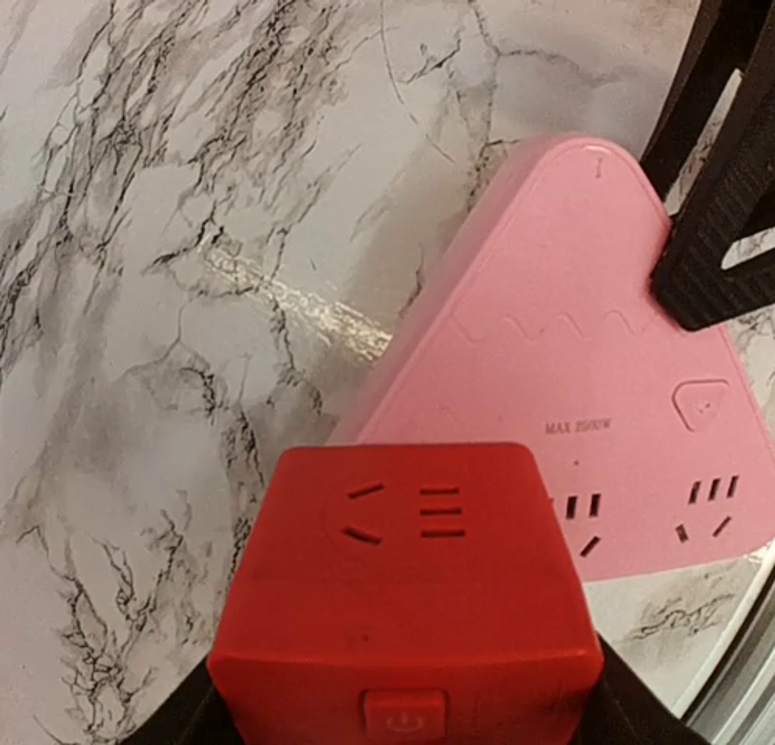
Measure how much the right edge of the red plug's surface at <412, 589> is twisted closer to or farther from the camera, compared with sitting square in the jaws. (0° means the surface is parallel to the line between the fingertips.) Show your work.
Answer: Normal (right, down, forward): [-0.03, -0.90, -0.44]
Line between the fingertips: [1.00, -0.02, -0.04]
Result: 1 degree farther from the camera.
